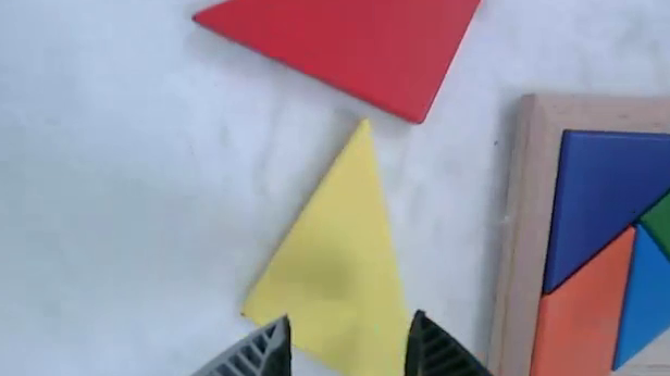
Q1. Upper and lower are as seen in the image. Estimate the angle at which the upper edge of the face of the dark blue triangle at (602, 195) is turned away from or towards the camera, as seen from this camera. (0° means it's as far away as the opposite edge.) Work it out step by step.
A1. Normal (right, down, forward): (0.03, 0.03, -1.00)
Result: towards the camera by 4°

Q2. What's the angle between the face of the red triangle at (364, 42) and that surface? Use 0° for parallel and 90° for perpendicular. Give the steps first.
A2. Normal (right, down, forward): (0.01, 0.03, -1.00)
Other normal: (0.03, 0.03, -1.00)
Result: 1°

